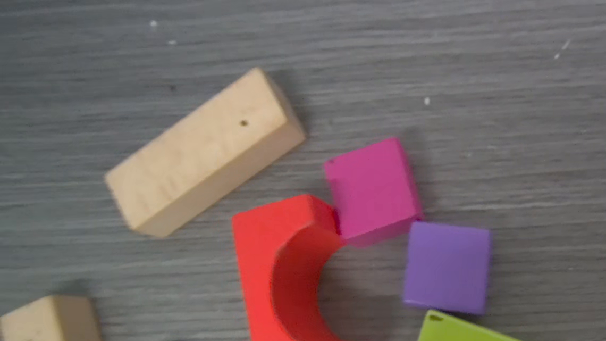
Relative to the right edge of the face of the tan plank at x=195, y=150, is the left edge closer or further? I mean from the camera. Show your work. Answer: Normal (right, down, forward): [-0.50, -0.32, -0.80]
Result: further
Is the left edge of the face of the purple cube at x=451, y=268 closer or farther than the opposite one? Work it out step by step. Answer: Normal (right, down, forward): [-0.51, -0.33, -0.80]
Result: farther
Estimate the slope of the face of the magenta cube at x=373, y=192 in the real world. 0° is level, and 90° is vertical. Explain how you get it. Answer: Normal (right, down, forward): [-0.51, -0.34, -0.79]
Up: [-0.51, -0.34, -0.79]
Result: 1°
